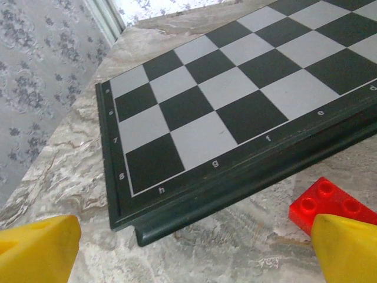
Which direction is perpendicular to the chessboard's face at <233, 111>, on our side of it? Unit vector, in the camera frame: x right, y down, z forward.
[-0.29, -0.60, -0.75]
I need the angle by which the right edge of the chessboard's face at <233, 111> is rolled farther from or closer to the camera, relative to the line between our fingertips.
closer to the camera by 15 degrees
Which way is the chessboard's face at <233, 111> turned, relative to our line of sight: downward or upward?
upward
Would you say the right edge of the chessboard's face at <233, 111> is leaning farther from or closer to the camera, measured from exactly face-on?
closer to the camera
